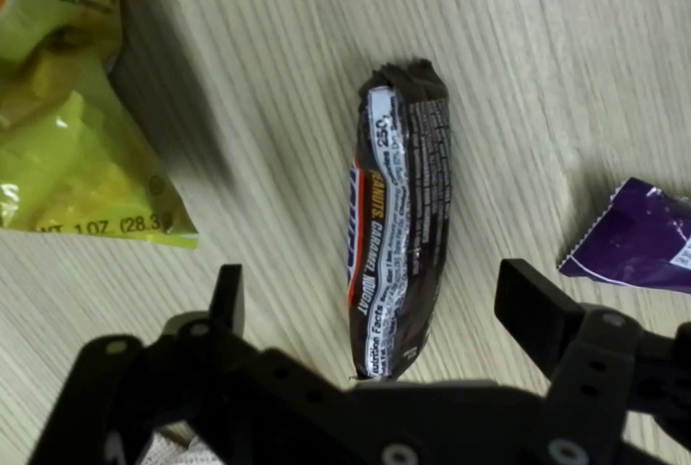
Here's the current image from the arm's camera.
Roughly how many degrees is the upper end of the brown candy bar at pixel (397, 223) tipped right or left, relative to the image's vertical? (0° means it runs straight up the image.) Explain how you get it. Ends: upper (411, 59); lower (383, 382)
Result: right by 5°
